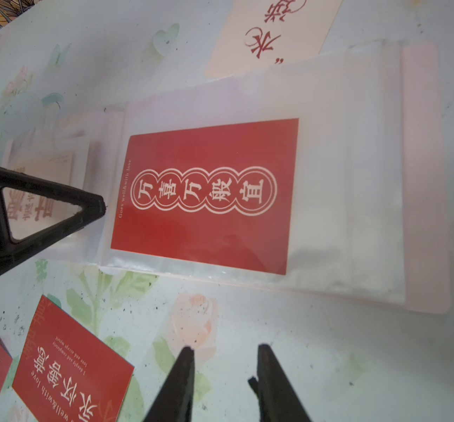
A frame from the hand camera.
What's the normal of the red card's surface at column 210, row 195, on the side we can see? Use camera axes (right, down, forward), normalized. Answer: x=-0.35, y=-0.22, z=-0.91
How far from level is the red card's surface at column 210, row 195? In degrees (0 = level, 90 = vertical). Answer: 3°
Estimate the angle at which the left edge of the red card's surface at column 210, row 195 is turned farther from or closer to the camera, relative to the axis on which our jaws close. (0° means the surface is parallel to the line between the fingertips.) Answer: 21° farther
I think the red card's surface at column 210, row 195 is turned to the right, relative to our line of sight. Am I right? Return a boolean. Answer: false
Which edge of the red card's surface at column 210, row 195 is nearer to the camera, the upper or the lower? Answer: lower
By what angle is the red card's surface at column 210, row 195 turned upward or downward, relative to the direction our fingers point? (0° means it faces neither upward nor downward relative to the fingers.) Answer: 38° up
